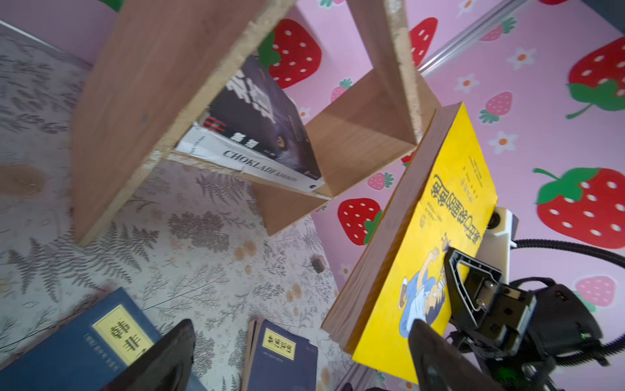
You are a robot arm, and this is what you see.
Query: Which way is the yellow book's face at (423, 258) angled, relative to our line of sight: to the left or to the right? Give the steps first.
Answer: Normal (right, down, forward): x=0.60, y=0.07, z=-0.80
Result: Right.
